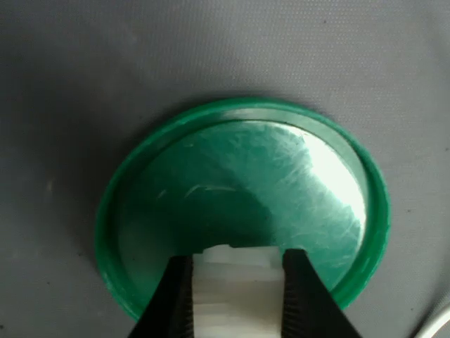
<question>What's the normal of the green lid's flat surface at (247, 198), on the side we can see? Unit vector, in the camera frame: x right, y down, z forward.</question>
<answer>x=0.10, y=0.41, z=-0.91</answer>
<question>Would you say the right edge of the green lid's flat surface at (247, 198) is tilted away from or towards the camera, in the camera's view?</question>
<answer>Away.</answer>
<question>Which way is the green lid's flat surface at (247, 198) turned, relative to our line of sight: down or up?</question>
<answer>Down.</answer>
